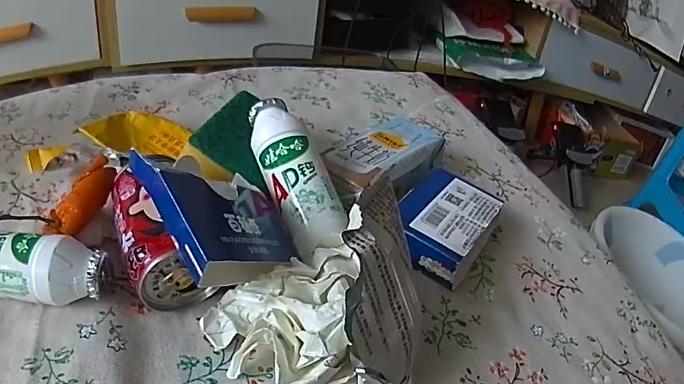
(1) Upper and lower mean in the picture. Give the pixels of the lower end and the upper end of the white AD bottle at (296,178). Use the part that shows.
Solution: (329,256) and (262,101)
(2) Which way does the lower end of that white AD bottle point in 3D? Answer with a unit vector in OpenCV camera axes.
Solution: (0.37, 0.83, -0.41)
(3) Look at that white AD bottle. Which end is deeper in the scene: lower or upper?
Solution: The upper end
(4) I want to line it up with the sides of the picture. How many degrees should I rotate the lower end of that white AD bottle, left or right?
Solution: Turn it left by 23°
